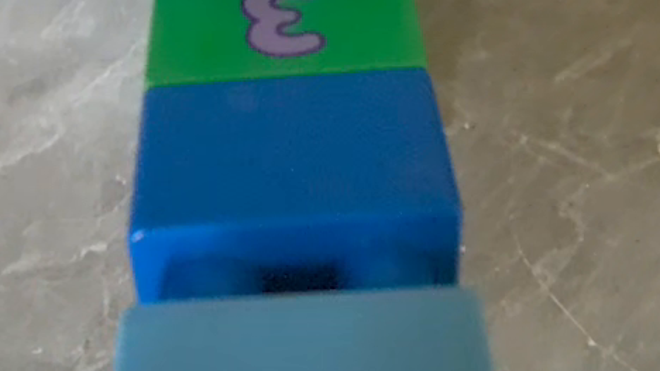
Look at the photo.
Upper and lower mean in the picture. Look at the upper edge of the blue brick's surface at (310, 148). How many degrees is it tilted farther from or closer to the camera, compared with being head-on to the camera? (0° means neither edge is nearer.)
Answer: farther from the camera by 40°
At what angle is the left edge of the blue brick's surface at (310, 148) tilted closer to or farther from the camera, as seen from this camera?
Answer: 0°
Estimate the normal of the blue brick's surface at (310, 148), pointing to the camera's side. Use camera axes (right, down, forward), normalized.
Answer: (0.02, -0.62, -0.79)
